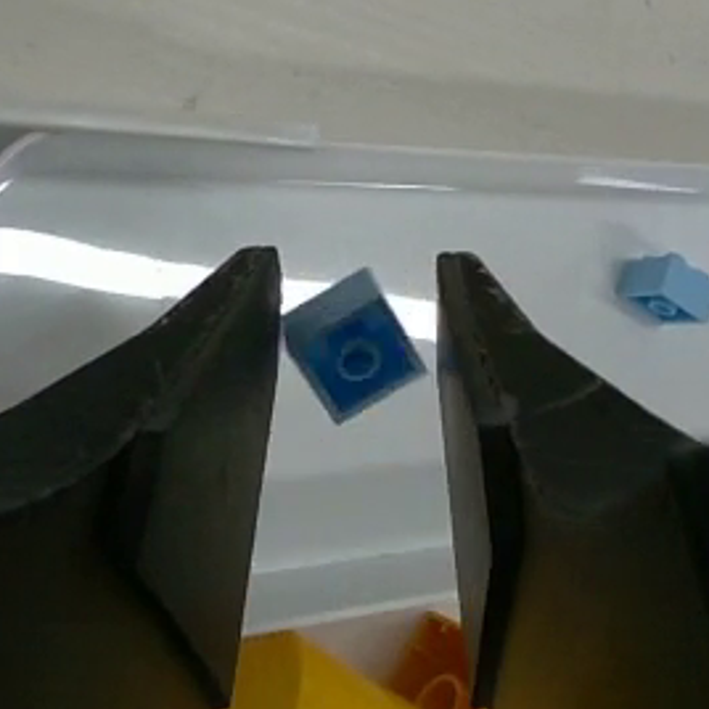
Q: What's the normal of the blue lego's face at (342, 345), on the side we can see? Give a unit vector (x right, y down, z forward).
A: x=-0.10, y=0.08, z=-0.99
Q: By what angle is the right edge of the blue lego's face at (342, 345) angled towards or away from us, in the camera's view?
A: Towards by 6 degrees.
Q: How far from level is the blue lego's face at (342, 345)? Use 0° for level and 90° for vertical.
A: 30 degrees.
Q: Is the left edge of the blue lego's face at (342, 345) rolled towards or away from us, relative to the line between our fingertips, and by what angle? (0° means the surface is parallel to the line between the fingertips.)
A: Away by 2 degrees.
